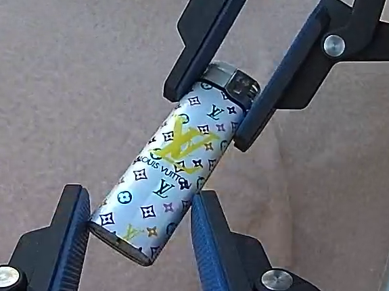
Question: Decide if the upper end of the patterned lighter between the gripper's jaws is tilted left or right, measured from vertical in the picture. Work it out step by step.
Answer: Ends: upper 236,68; lower 117,250
Result: Right.

